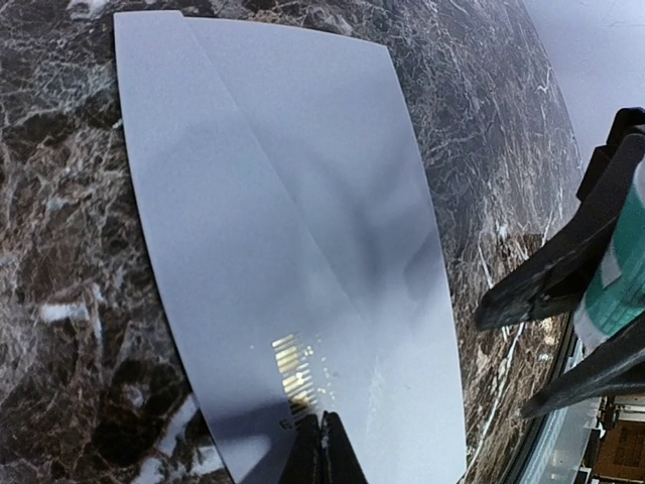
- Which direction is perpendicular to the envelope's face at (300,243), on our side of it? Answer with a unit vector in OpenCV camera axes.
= (0.61, -0.08, -0.79)
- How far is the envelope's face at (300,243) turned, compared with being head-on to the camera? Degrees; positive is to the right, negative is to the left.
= 34
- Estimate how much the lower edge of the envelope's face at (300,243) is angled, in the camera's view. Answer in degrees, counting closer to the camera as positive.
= 6
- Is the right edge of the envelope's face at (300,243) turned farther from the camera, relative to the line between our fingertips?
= Yep
